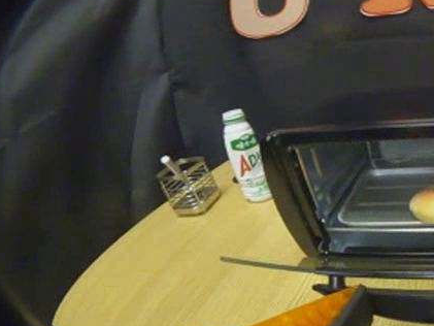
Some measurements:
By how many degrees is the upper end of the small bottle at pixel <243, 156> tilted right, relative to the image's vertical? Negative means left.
-16

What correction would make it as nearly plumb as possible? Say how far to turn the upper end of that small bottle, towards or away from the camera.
turn it 2° towards the camera

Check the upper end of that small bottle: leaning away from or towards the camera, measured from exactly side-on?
towards

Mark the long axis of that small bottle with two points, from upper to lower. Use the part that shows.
<232, 109> and <259, 202>

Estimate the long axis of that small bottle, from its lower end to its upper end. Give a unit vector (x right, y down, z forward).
[-0.30, -0.92, -0.24]

